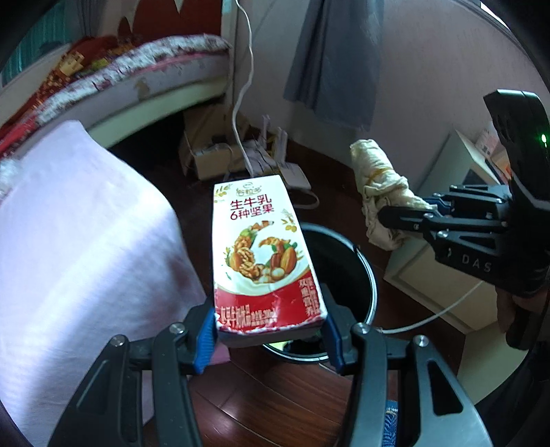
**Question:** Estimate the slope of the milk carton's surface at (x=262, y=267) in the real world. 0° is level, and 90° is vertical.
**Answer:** 10 degrees

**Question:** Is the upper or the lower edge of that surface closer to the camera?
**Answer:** lower

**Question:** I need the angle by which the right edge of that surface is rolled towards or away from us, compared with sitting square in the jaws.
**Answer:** 6 degrees towards

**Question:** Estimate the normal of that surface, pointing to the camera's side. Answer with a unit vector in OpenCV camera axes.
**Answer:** x=-0.06, y=-0.65, z=-0.75

